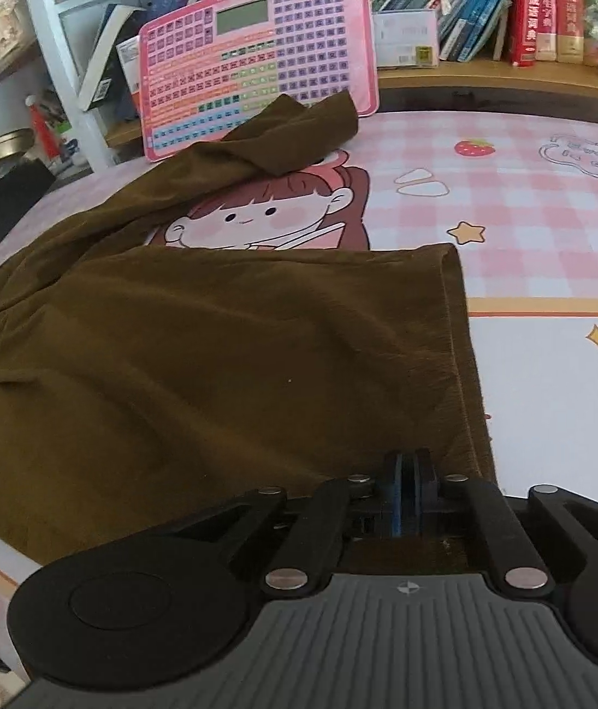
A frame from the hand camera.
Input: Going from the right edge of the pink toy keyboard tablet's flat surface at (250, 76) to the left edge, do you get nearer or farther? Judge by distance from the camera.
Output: farther
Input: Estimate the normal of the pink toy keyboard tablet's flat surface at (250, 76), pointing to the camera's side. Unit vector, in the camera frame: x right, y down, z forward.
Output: [-0.24, 0.45, -0.86]
